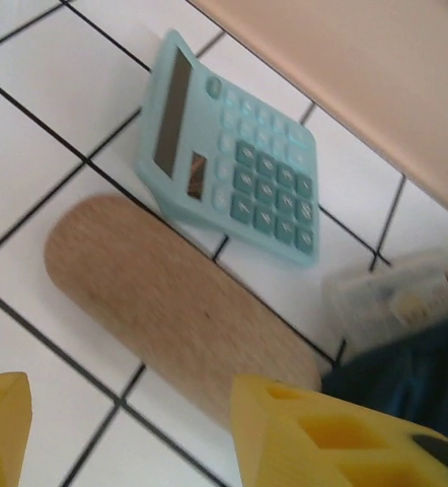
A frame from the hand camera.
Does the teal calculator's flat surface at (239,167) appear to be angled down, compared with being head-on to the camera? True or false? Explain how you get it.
Normal (right, down, forward): [0.61, -0.33, -0.72]
Result: false
